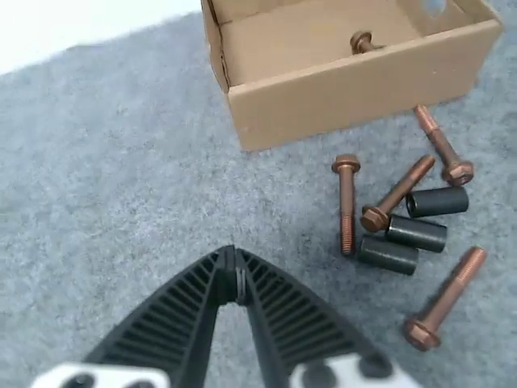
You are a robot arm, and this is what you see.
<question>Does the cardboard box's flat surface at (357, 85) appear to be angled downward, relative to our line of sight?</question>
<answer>yes</answer>
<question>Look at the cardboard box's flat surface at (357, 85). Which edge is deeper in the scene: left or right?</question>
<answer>right</answer>
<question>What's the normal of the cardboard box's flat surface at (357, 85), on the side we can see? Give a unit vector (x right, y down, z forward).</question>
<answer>[0.20, 0.83, -0.52]</answer>
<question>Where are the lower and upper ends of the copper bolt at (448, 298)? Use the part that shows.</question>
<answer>(415, 347) and (481, 248)</answer>
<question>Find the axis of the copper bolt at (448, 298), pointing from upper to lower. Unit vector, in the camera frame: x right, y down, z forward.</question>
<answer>[-0.69, 0.60, -0.41]</answer>
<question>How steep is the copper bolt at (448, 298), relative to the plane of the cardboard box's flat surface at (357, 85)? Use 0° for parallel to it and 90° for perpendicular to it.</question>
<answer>35 degrees</answer>
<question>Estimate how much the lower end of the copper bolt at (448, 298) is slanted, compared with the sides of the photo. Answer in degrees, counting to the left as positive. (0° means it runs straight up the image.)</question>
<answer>34</answer>
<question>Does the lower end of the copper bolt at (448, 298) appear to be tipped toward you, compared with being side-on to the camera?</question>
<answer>yes</answer>
